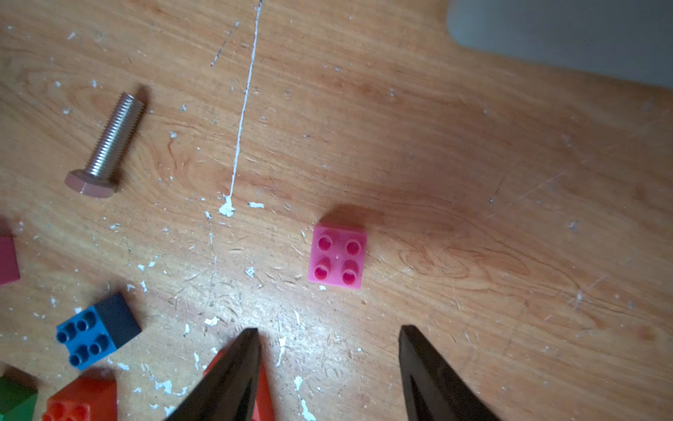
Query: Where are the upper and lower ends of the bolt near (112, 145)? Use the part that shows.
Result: (135, 97) and (87, 195)
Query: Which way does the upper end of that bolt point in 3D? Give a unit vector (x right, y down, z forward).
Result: (0.47, -0.88, 0.00)
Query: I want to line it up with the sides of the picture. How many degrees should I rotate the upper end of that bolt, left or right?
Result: Turn it 26° left.
